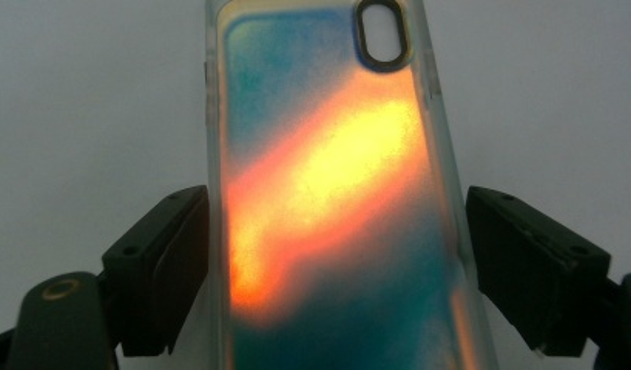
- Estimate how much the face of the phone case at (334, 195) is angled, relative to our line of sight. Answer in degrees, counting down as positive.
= -13
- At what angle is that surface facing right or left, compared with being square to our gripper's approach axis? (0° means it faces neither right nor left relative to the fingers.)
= right by 2 deg
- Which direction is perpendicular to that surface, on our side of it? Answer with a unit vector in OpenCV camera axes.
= (0.06, -0.26, -0.96)
